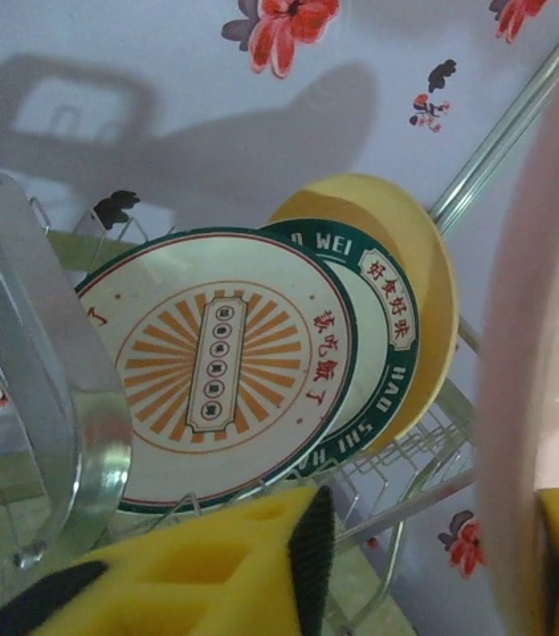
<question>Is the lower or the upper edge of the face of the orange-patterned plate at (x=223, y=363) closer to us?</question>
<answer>Lower.</answer>
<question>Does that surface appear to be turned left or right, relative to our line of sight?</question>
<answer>Left.</answer>
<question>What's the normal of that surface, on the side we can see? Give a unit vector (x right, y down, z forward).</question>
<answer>x=-0.19, y=-0.53, z=-0.82</answer>
